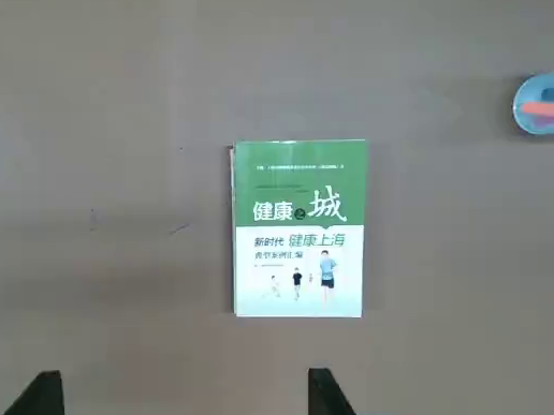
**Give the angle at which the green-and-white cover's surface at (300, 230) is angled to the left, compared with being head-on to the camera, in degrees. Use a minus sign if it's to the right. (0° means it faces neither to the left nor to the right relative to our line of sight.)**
-11

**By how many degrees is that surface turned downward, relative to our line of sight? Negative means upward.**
9

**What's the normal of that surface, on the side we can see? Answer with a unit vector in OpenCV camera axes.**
(0.14, 0.10, -0.99)

